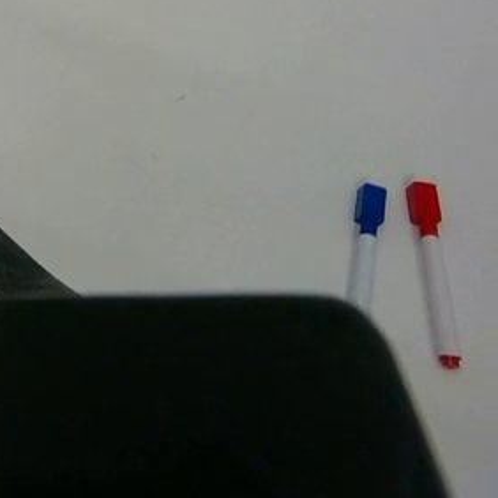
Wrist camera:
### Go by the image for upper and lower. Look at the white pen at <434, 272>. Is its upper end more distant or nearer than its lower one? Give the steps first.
Ends: upper <421, 182>; lower <449, 368>
Axis, lower to upper (right, down, forward): (0.03, -0.94, 0.34)
Result: more distant

